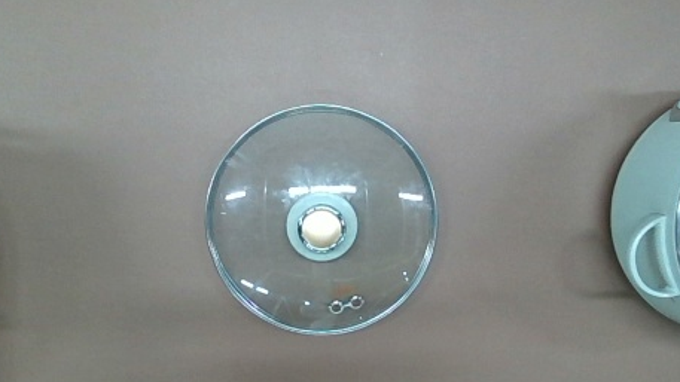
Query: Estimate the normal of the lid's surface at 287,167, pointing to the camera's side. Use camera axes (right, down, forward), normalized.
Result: [0.02, 0.03, -1.00]
